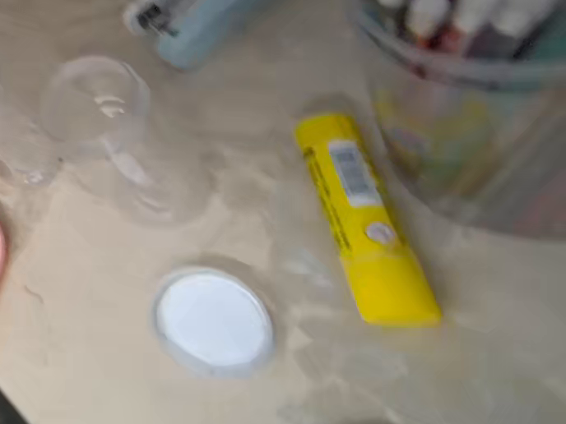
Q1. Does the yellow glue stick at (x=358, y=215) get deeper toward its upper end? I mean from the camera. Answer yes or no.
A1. Yes.

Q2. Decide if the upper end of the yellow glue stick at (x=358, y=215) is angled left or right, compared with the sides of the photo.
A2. Left.

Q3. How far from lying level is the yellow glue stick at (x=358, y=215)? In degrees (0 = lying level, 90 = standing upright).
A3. 3°.

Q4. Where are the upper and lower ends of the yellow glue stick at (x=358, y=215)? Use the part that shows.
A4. (x=316, y=116) and (x=405, y=325)

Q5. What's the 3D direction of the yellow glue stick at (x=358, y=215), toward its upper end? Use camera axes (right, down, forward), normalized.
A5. (-0.22, -0.92, 0.31)

